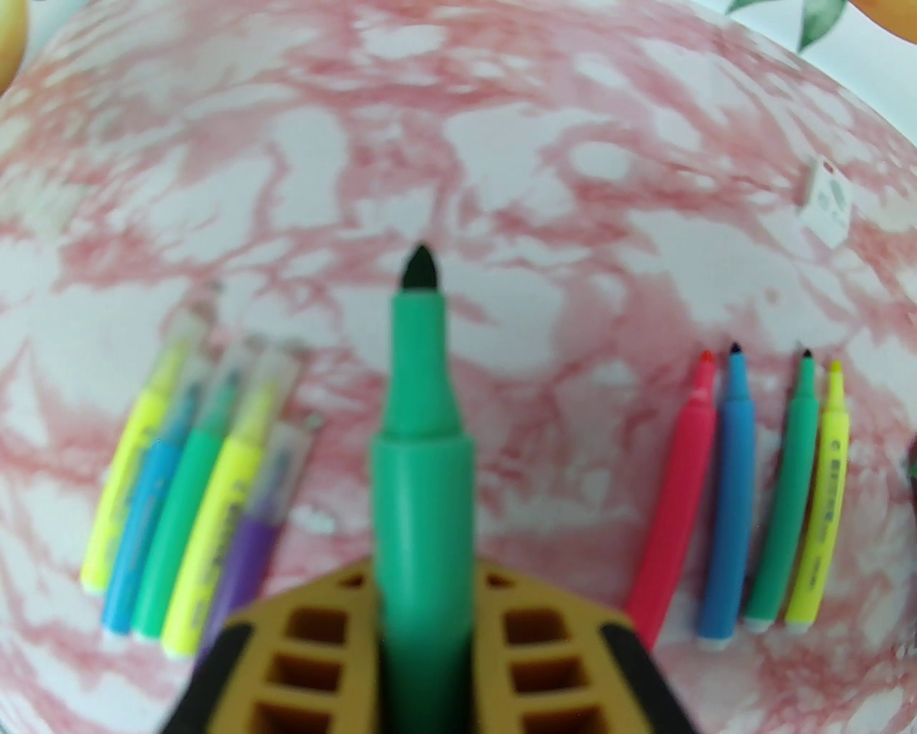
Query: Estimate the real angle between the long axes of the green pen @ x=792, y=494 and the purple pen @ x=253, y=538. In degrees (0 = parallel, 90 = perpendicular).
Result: 3°
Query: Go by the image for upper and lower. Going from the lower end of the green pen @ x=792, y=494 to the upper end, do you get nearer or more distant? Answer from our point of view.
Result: more distant
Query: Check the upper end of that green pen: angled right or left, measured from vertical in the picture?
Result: right
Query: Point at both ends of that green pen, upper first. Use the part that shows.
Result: x=804, y=350 and x=755, y=633
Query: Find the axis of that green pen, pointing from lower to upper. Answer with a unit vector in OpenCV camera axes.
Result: x=0.30, y=-0.91, z=0.29
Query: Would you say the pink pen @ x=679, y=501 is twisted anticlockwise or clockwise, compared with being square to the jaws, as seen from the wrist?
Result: clockwise
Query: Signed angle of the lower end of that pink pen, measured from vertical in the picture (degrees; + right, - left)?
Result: -15
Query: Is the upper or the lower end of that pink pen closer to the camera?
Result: the lower end
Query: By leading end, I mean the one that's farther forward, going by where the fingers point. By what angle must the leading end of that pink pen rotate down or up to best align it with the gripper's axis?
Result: turn it 44° down
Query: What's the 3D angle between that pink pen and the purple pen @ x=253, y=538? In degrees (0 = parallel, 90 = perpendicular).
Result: 3°
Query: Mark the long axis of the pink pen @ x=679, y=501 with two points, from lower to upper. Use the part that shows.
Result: x=631, y=645 and x=707, y=350
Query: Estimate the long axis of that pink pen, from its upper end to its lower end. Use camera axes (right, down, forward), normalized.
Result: x=-0.31, y=0.91, z=-0.28
